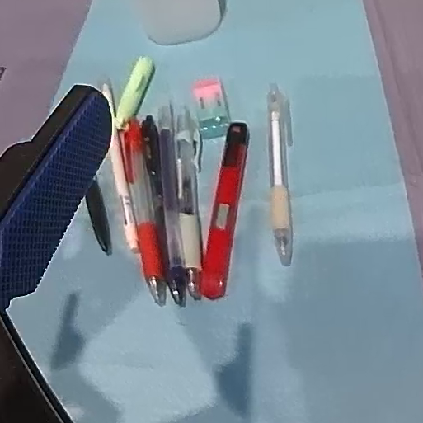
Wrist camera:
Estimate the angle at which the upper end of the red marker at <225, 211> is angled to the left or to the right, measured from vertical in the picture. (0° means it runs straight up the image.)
10 degrees to the right
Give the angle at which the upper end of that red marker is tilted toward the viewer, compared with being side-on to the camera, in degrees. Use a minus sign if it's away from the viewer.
-26
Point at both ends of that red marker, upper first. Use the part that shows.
<241, 122> and <209, 298>
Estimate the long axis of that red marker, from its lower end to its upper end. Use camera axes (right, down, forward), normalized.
(0.18, -0.89, 0.42)
